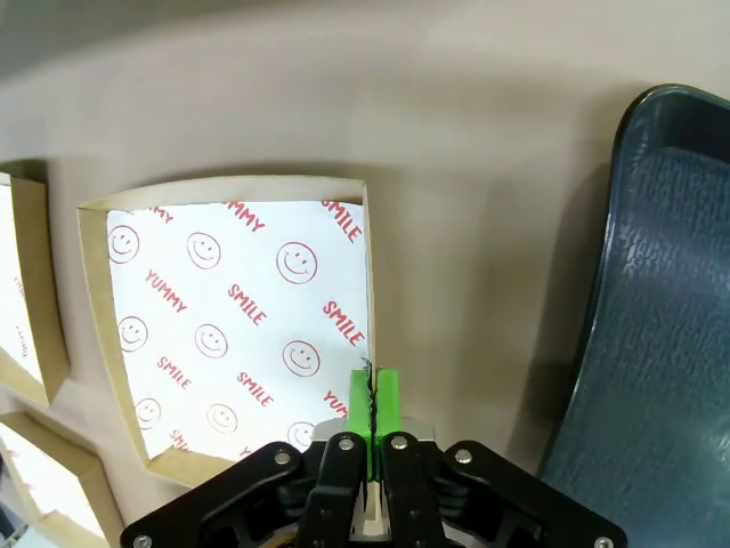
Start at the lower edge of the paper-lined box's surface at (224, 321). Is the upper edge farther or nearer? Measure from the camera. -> nearer
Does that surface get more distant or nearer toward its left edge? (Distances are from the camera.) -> more distant
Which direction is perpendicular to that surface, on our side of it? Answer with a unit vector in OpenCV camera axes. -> [-0.19, 0.23, -0.95]
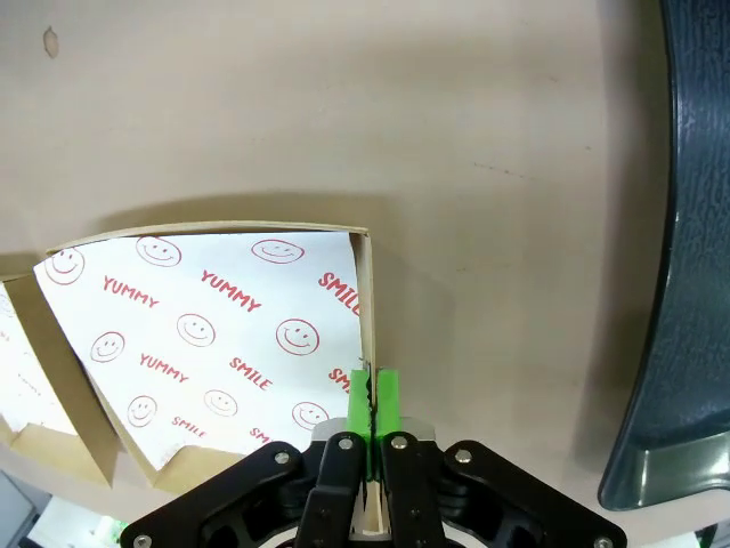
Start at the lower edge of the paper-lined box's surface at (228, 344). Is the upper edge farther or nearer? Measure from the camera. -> nearer
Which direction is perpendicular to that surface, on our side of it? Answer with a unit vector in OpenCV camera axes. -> [-0.10, 0.46, -0.88]
